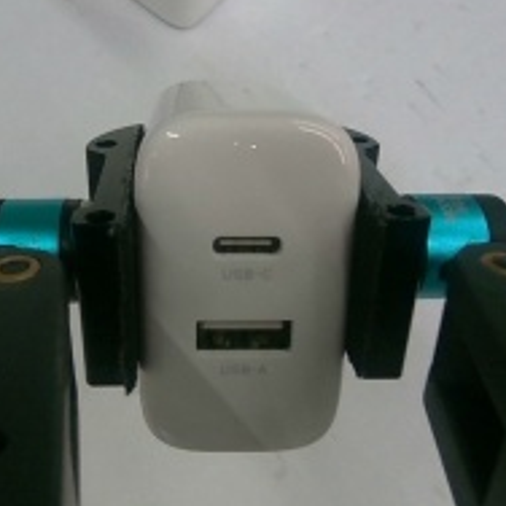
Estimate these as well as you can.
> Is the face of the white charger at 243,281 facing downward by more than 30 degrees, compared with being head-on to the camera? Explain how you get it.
Normal (right, down, forward): [0.08, 0.33, -0.94]
Result: No
